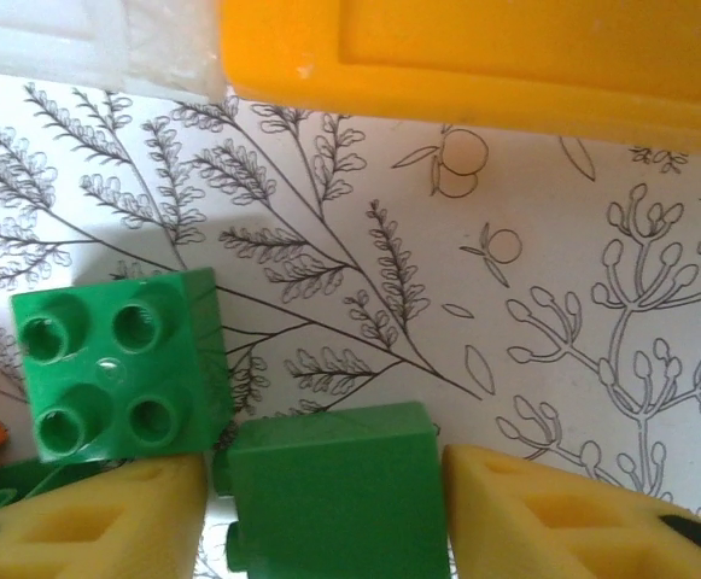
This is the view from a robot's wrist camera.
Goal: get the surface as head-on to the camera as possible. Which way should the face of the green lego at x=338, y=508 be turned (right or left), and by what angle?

0 deg

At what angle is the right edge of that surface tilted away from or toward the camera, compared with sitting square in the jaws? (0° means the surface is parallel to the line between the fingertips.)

3 deg toward the camera

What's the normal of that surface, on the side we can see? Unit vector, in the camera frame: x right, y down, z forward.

x=0.02, y=0.05, z=-1.00

